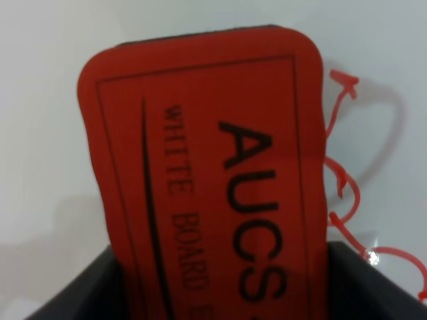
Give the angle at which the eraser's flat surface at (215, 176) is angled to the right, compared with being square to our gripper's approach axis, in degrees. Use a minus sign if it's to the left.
-1
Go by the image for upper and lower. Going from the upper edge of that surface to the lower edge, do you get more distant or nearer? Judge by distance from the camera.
More distant
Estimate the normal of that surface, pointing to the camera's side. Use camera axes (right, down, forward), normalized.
x=0.02, y=0.25, z=-0.97
